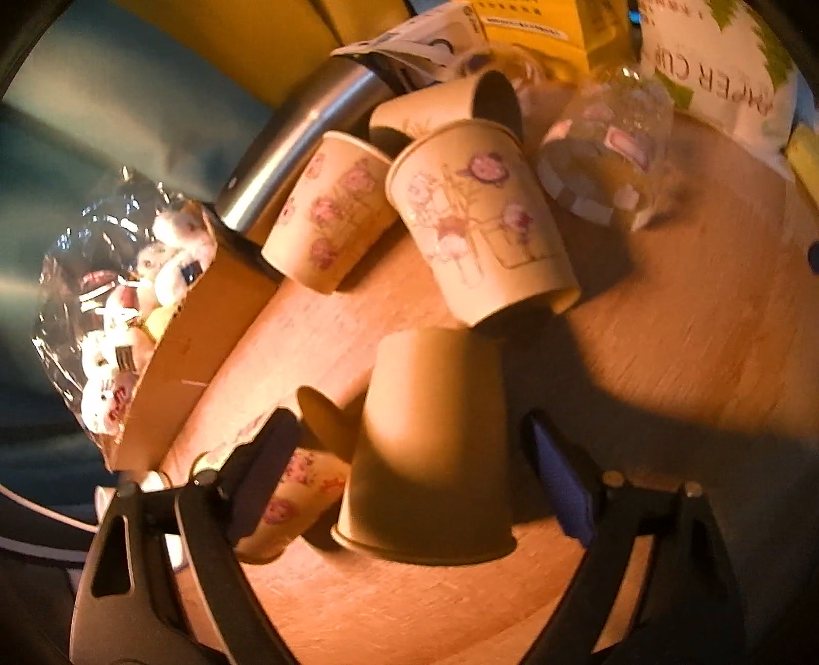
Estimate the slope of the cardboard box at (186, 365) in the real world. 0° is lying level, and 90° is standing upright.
1 degree

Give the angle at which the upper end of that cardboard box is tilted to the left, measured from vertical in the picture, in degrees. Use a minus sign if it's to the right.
-28

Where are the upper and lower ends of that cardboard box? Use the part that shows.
(257, 255) and (135, 485)

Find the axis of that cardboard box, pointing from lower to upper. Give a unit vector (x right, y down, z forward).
x=0.65, y=-0.76, z=-0.04

